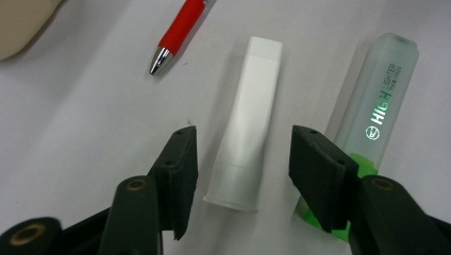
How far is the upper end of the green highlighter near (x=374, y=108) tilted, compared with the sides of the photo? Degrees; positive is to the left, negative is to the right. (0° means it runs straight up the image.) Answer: -19
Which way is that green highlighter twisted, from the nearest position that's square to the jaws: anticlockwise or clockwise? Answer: Clockwise
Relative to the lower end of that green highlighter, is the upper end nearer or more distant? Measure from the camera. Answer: More distant
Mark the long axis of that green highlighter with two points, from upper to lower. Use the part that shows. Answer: (x=399, y=33) and (x=352, y=174)
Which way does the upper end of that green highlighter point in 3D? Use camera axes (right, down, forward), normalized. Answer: x=0.42, y=-0.89, z=0.19
